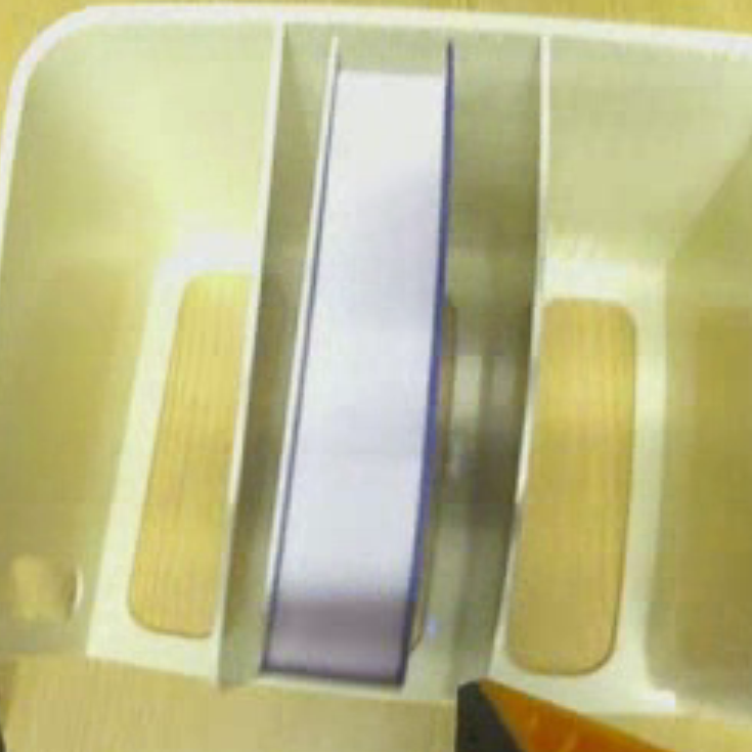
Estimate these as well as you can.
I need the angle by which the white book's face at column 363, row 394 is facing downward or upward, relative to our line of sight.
Upward by 16 deg.
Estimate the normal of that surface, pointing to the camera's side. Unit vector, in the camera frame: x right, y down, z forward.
(0.02, -0.30, -0.95)
